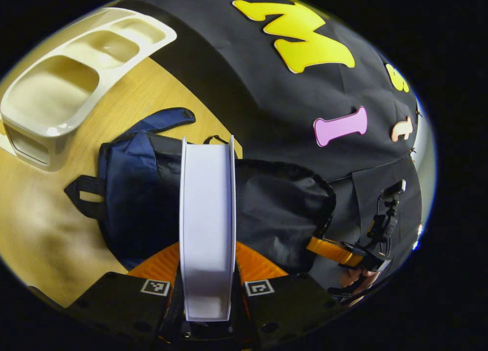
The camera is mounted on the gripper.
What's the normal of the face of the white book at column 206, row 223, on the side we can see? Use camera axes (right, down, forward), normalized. (0.25, -0.25, -0.94)
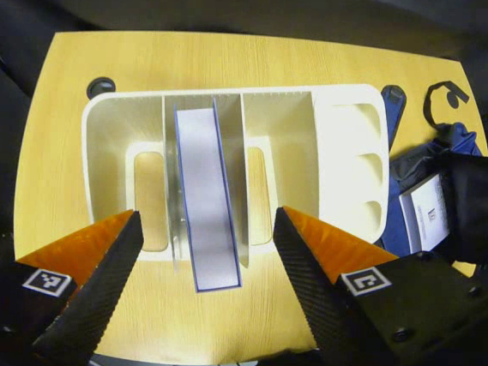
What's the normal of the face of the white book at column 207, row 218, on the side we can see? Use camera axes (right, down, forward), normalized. (0.22, -0.05, -0.97)
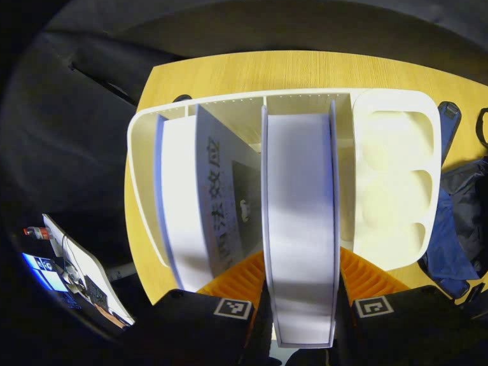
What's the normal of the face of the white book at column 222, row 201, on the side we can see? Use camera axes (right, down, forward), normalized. (0.94, -0.07, -0.34)
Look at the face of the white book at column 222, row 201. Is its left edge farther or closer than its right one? Closer.
